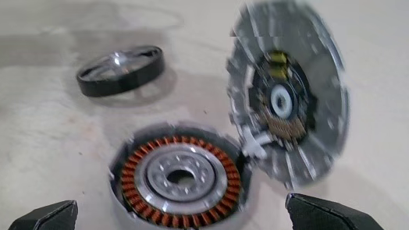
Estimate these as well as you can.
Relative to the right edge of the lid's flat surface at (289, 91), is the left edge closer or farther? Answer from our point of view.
farther
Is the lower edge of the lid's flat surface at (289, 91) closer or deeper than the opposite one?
deeper
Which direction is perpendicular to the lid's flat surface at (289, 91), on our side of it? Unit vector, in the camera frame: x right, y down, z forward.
[-0.73, 0.31, -0.61]
